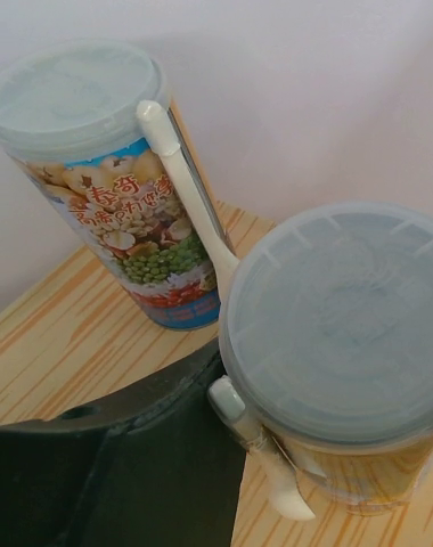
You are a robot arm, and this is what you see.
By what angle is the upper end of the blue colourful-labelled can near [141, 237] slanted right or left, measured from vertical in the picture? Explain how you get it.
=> Ends: upper [70, 133]; lower [202, 327]
Result: left by 34 degrees
